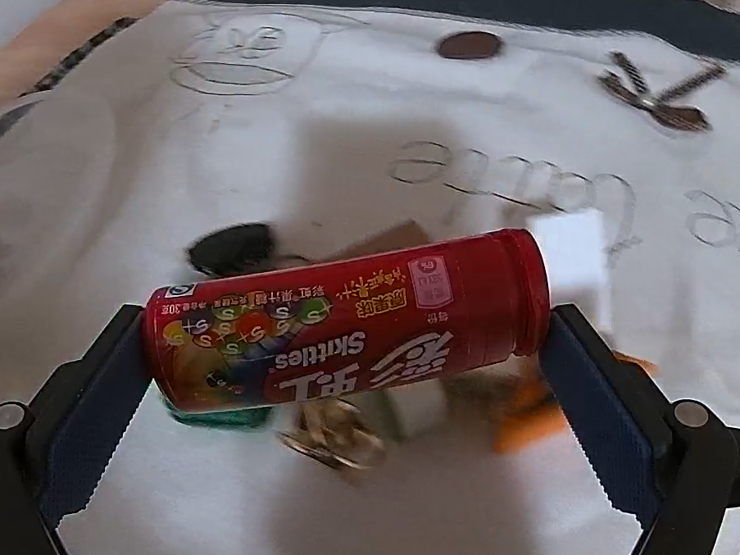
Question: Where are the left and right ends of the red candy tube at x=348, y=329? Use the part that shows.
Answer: x=146, y=359 and x=548, y=281

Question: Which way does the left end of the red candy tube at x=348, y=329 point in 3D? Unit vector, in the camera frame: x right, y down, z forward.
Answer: (-0.98, 0.20, -0.05)

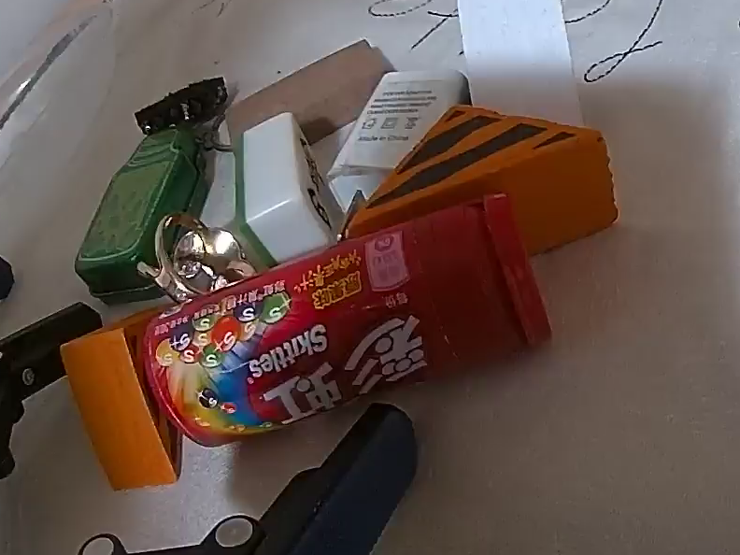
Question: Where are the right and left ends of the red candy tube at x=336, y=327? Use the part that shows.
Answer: x=527, y=257 and x=151, y=399

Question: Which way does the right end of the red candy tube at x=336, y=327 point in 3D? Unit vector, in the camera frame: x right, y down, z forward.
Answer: (0.91, -0.33, -0.25)

